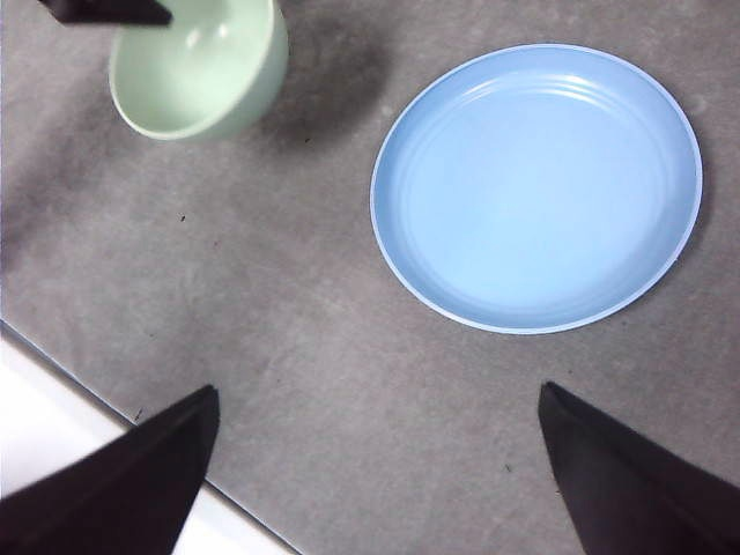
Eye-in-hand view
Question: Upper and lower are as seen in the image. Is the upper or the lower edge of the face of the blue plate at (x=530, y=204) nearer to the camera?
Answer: lower

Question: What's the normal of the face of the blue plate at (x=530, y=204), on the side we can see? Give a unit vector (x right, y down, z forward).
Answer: (-0.31, -0.31, -0.90)

